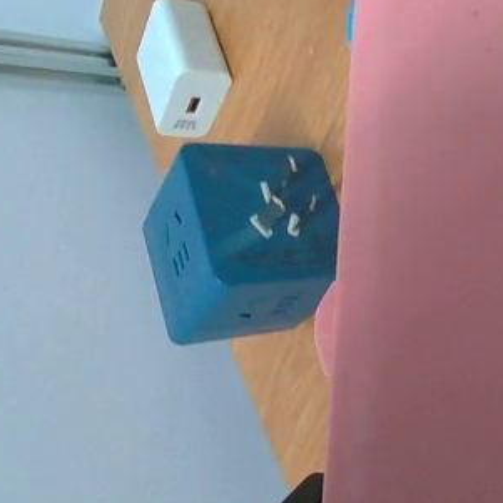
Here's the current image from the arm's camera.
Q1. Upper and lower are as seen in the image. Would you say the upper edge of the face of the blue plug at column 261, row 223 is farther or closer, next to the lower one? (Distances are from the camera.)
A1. Farther.

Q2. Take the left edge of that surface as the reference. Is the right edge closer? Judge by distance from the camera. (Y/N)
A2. N

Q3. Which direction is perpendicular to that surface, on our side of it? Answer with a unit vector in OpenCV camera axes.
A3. x=0.32, y=-0.43, z=-0.85

